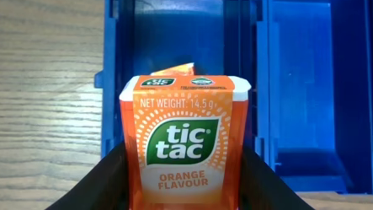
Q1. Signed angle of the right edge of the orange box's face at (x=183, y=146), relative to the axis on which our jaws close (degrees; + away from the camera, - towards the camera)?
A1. 5

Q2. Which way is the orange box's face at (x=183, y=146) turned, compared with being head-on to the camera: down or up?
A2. down

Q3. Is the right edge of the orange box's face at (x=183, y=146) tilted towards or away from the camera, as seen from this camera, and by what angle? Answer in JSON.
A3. {"direction": "away", "degrees": 2}

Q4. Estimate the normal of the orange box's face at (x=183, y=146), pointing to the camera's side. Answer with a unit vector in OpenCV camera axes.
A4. [0.04, 0.34, -0.94]

